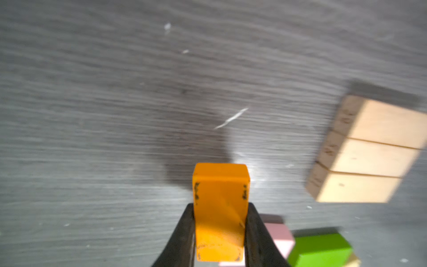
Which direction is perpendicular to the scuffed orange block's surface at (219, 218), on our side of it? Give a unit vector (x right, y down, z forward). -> x=-0.07, y=0.31, z=-0.95
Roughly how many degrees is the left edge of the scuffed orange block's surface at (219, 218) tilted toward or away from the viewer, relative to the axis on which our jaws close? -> Away by 3°.
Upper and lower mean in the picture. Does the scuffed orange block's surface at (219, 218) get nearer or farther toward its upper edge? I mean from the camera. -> Nearer.
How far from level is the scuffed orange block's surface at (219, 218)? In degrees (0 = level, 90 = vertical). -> 13°.
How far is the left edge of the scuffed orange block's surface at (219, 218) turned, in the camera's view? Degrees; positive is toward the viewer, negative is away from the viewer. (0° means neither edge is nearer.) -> -2
